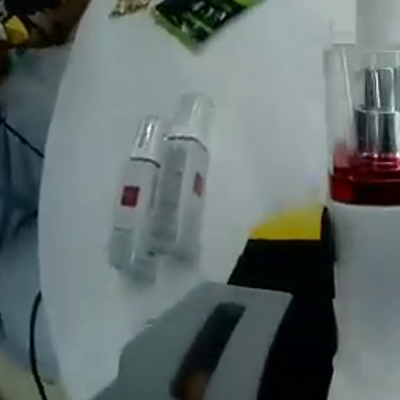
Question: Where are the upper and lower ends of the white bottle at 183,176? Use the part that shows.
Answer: 198,94 and 176,259

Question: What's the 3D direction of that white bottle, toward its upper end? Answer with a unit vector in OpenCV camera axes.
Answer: (0.13, -0.94, 0.32)

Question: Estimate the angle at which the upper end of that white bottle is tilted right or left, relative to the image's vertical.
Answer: Right by 7 degrees.

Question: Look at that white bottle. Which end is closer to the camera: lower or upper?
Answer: Lower.

